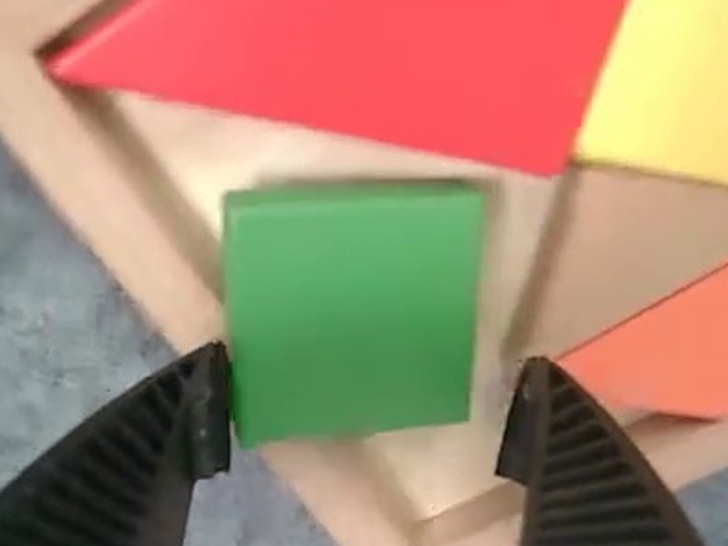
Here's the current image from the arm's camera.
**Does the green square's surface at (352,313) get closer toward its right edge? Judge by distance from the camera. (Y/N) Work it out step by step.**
Normal (right, down, forward): (0.14, 0.42, -0.90)
Result: N

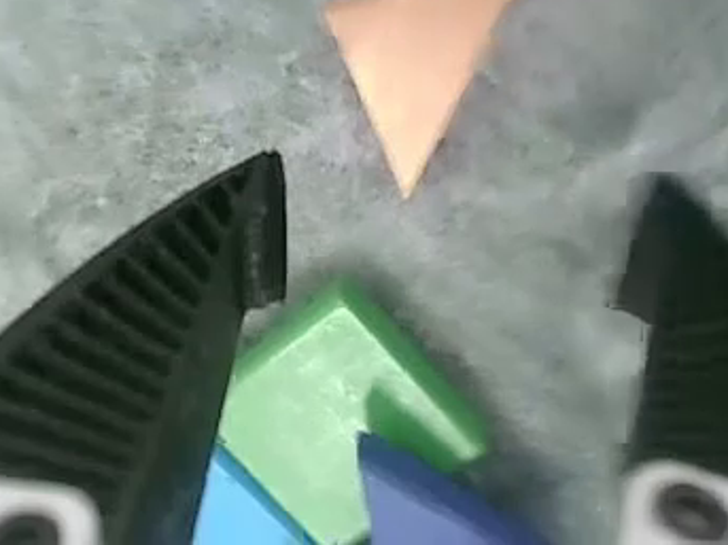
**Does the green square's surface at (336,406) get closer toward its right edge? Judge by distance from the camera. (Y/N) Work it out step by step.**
Normal (right, down, forward): (-0.17, 0.38, -0.91)
Result: Y

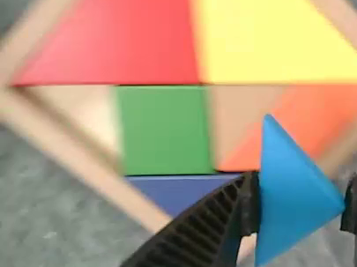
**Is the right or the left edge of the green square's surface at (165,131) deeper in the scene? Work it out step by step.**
Normal (right, down, forward): (-0.22, 0.27, -0.94)
Result: left

